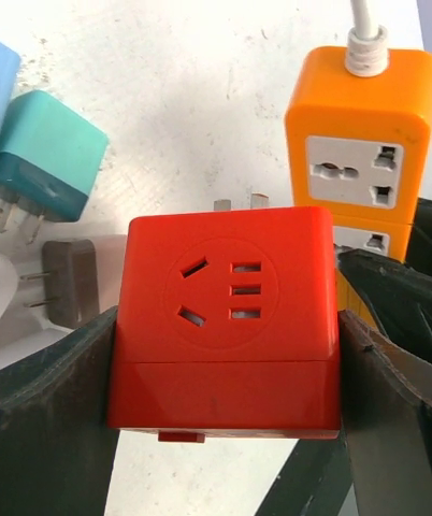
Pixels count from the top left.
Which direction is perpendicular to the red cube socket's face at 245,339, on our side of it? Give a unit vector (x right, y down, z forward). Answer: (-0.15, -0.36, -0.92)
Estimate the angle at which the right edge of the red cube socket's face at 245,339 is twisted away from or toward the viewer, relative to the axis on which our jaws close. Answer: toward by 5°
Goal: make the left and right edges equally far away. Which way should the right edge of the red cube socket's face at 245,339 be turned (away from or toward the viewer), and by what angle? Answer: turn it away from the viewer by 6°
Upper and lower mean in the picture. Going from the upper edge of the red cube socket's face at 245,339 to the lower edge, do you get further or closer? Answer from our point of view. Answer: closer
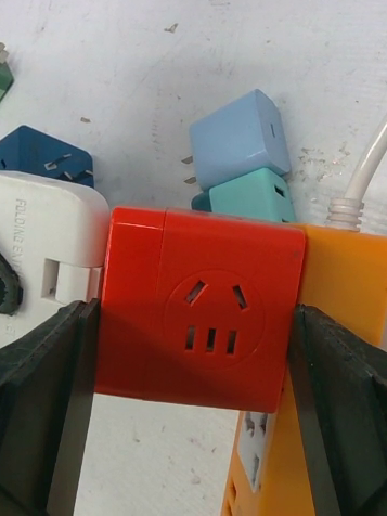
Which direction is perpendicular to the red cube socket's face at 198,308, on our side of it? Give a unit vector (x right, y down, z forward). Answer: (0.01, 0.05, -1.00)
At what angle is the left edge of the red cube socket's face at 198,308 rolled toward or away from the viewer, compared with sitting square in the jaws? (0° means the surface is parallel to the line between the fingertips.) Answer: toward by 1°
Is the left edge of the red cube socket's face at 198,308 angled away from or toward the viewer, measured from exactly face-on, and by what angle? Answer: toward by 1°
